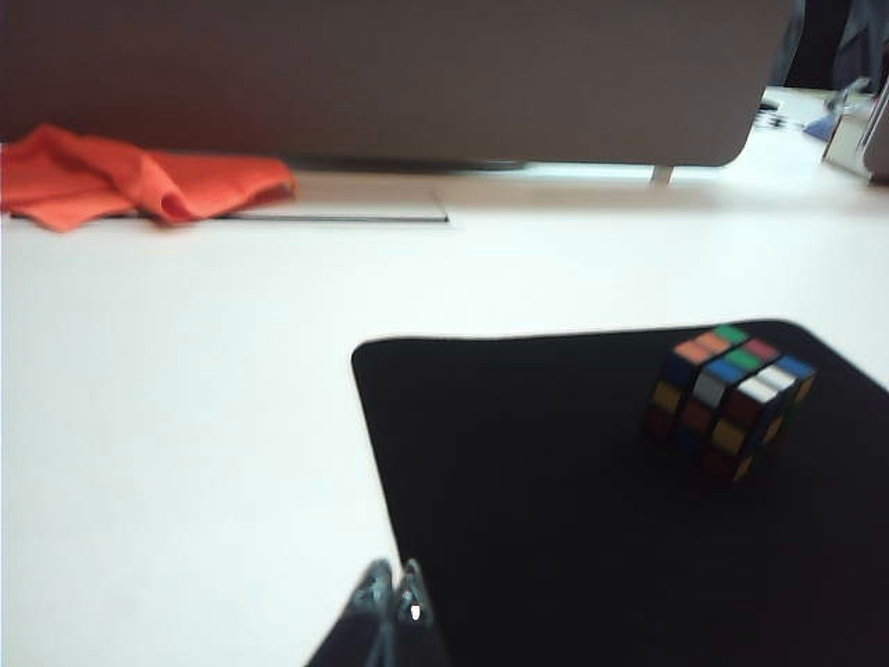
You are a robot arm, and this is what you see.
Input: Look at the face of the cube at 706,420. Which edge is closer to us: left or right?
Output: the right edge
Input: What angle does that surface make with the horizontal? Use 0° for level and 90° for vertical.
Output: 90°
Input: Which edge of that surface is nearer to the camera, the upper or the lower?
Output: the upper edge
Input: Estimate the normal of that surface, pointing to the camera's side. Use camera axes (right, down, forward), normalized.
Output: (-0.78, 0.26, -0.57)
